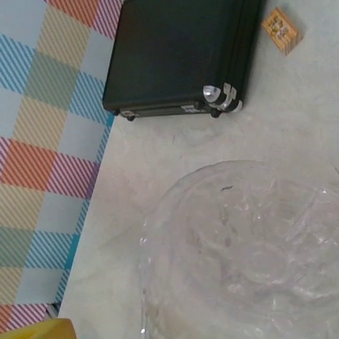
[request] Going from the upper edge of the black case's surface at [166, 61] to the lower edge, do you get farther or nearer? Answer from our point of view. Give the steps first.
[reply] Normal (right, down, forward): [-0.77, -0.21, -0.60]
Result: nearer
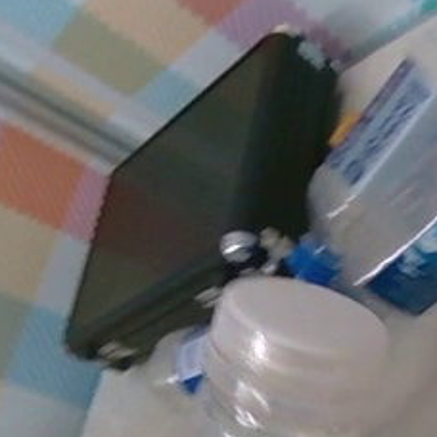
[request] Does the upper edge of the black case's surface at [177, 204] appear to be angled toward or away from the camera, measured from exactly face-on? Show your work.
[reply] Normal (right, down, forward): [-0.83, -0.42, -0.37]
Result: away
